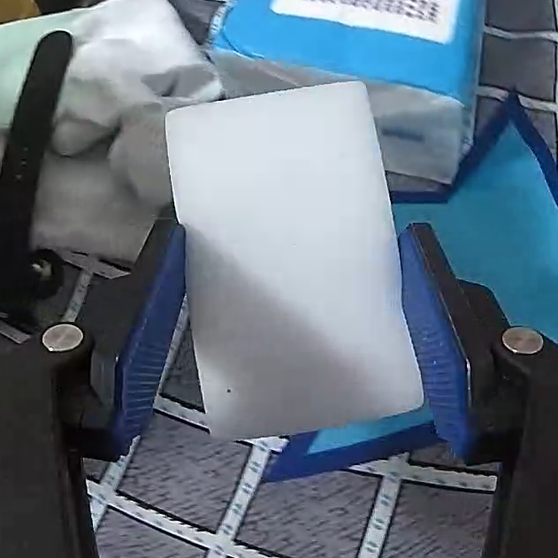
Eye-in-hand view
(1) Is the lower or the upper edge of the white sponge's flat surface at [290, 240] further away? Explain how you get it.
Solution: Normal (right, down, forward): [-0.11, -0.12, -0.99]
Result: the upper edge
